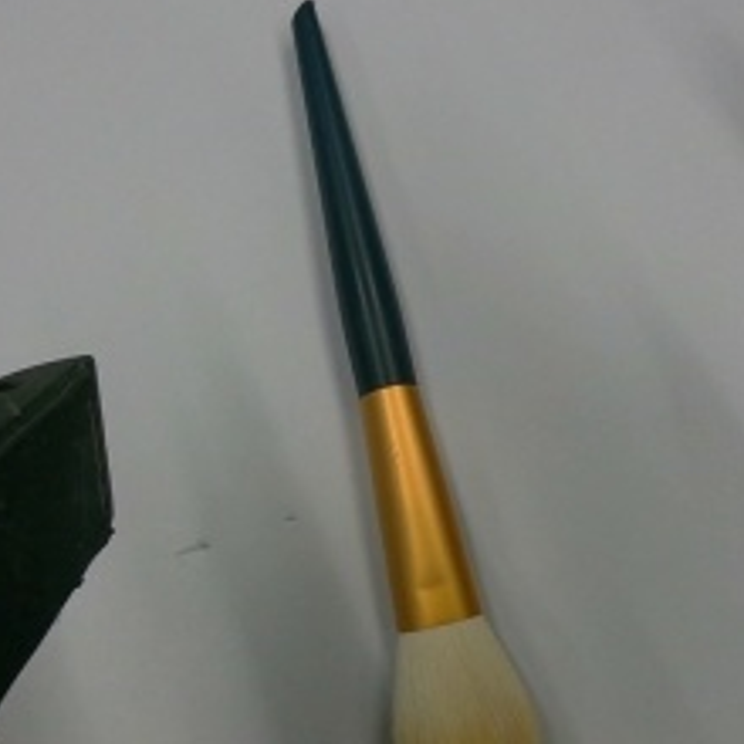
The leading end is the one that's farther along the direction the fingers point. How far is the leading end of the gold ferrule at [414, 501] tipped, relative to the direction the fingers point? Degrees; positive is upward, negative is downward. 52
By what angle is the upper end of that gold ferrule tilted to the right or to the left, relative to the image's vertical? 12° left.
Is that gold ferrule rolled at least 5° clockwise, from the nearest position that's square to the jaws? No.
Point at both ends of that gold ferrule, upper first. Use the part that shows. [390, 386] and [439, 624]
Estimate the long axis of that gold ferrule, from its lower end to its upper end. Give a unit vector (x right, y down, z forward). [-0.19, -0.93, 0.30]
